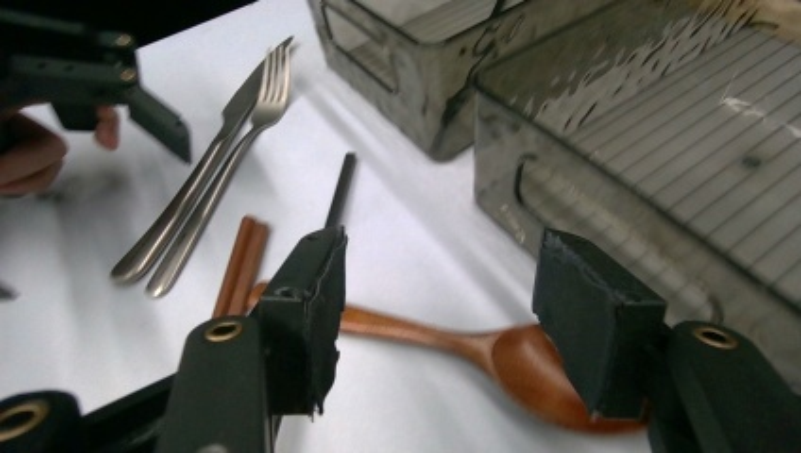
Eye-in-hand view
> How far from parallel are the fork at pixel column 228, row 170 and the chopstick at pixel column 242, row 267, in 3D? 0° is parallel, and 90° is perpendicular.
10 degrees
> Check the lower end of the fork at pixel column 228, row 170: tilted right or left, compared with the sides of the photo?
Left
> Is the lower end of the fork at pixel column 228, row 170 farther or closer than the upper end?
Closer
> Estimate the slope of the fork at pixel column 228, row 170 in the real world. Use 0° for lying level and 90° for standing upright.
1 degree
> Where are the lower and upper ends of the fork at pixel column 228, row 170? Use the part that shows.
column 154, row 295 and column 300, row 51
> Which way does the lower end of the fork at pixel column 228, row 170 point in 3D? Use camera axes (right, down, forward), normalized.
(-0.23, 0.82, -0.53)
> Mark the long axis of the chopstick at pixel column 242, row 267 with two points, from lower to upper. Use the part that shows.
column 226, row 319 and column 258, row 218
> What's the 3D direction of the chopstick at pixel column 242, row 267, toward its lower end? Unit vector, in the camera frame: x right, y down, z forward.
(-0.05, 0.81, -0.58)
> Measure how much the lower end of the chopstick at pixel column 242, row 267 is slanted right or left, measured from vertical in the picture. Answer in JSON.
{"direction": "left", "degrees": 17}
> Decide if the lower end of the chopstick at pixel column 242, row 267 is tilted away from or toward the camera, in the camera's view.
Toward
